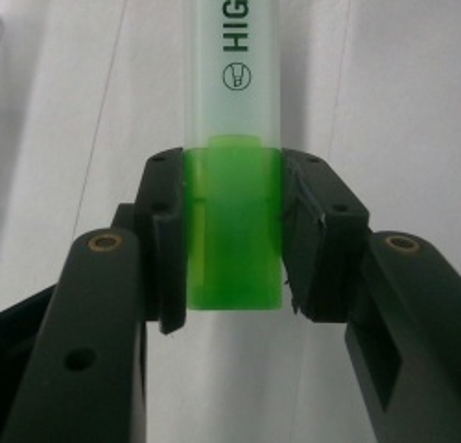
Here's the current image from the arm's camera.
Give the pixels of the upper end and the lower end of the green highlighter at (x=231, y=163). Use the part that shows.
(x=237, y=0) and (x=226, y=310)
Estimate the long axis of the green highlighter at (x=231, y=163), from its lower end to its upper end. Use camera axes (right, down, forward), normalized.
x=0.03, y=-1.00, z=0.03
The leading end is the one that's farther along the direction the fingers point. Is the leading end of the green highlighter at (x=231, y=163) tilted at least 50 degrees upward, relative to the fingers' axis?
yes
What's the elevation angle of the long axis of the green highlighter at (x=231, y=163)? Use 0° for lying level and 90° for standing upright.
7 degrees
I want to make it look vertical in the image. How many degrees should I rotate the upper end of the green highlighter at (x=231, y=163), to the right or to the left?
turn it left by 2 degrees
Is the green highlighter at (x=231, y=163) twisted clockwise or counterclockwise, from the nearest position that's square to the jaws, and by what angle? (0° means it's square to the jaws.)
CW by 2 degrees
